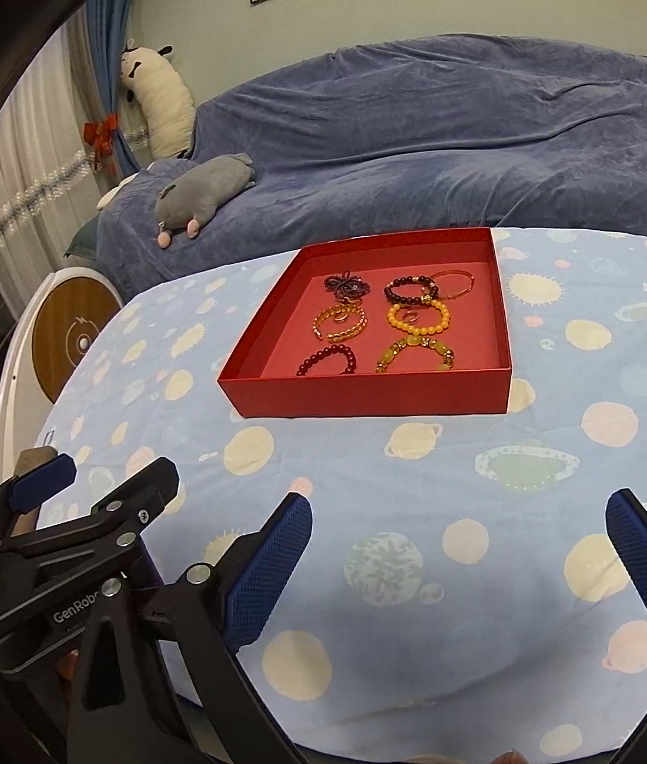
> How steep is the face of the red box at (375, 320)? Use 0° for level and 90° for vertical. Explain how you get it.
Normal (right, down, forward): [-0.32, -0.66, -0.68]
Up: [-0.32, -0.67, -0.67]
Result: 1 degree
